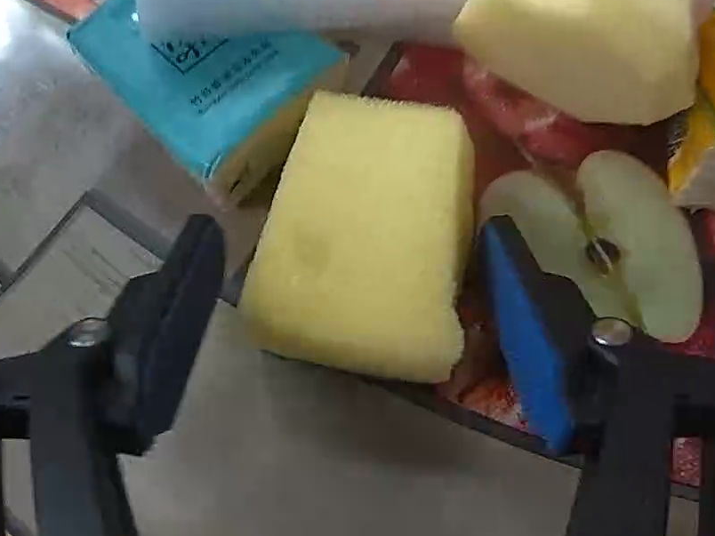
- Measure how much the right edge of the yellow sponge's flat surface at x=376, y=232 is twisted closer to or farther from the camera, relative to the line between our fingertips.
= Closer to the camera by 3°
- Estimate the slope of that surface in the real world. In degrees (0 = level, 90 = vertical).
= 4°
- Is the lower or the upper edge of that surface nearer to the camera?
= The lower edge
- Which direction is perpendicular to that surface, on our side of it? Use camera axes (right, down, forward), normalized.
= (-0.04, -0.32, -0.95)
